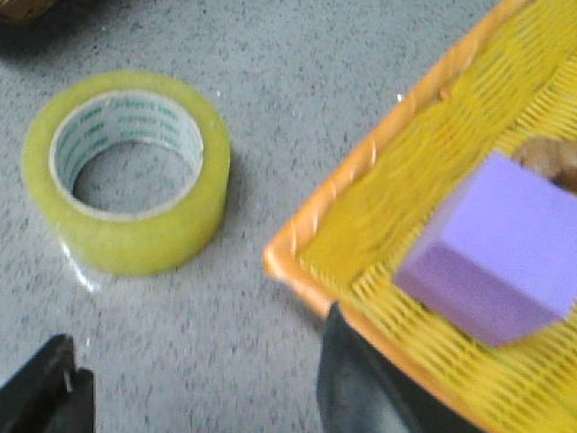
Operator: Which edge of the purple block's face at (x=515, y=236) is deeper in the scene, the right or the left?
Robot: the right edge
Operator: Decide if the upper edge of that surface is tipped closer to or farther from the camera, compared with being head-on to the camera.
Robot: farther from the camera
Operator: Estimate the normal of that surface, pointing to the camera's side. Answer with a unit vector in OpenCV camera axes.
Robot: [0.18, -0.42, -0.89]
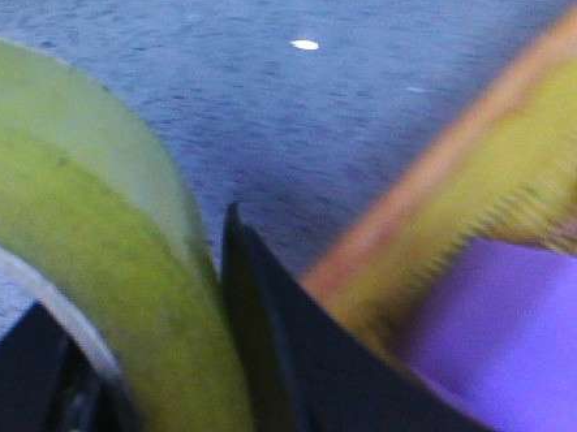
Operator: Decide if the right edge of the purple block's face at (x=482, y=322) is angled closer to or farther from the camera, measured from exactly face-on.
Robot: closer to the camera
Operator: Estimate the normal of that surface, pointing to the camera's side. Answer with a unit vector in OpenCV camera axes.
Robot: [-0.71, -0.64, -0.28]
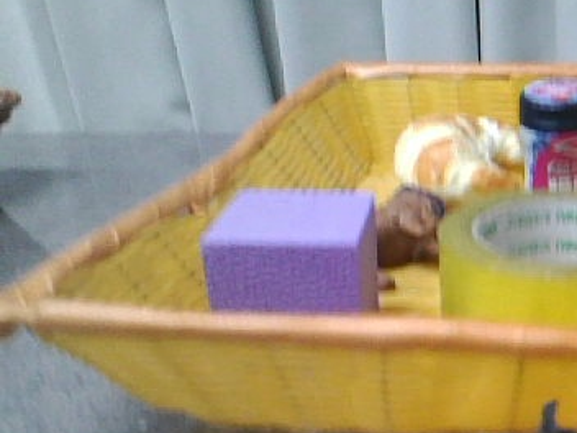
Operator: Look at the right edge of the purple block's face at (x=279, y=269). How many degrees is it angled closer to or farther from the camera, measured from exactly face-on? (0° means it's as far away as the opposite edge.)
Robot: 21 deg closer to the camera
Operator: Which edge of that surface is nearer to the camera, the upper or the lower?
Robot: the upper edge
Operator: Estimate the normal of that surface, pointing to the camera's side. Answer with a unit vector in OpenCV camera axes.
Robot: [-0.33, 0.32, -0.89]
